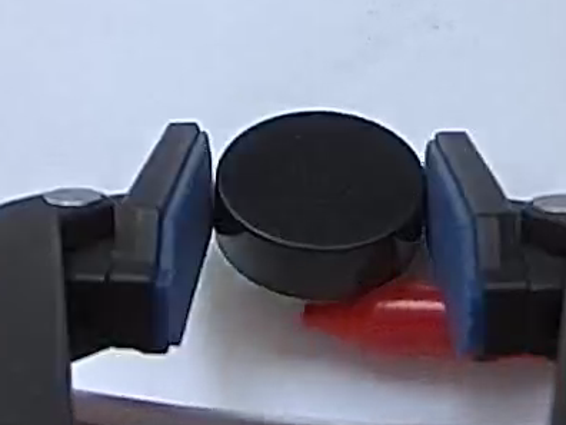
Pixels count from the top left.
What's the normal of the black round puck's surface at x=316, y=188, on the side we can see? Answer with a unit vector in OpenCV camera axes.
x=-0.05, y=-0.59, z=-0.81
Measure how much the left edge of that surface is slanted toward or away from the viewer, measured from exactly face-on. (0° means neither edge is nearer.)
2° away from the viewer
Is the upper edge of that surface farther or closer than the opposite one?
farther
